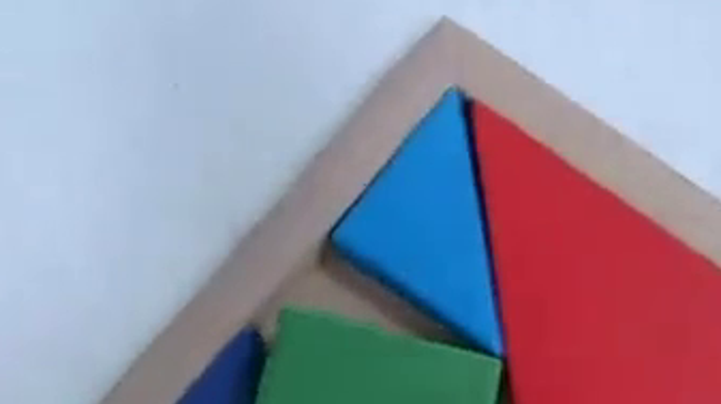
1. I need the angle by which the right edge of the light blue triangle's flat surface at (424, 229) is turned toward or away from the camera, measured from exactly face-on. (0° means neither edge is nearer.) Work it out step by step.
Normal (right, down, forward): (-0.14, -0.41, -0.90)
Result: 5° toward
